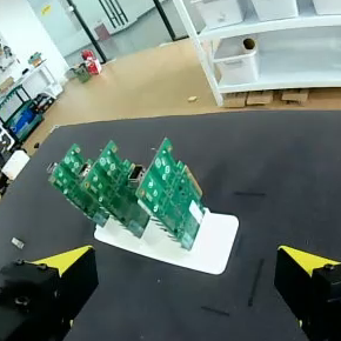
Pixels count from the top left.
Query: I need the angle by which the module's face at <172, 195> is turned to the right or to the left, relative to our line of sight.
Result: Right by 56 deg
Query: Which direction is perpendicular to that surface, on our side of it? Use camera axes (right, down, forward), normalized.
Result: (0.81, 0.07, -0.58)
